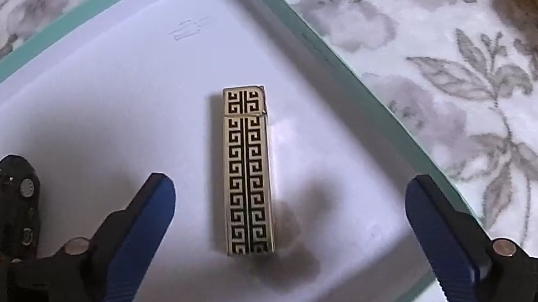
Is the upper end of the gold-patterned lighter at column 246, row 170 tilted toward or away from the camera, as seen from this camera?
Away
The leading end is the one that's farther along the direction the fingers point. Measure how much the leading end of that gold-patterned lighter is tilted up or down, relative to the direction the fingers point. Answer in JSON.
{"direction": "up", "degrees": 45}
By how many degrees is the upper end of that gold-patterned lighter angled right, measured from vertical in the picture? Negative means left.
-3
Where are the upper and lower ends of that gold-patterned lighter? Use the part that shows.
column 243, row 86 and column 251, row 254
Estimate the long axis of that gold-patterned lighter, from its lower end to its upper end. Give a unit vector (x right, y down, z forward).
x=-0.06, y=-0.94, z=0.32
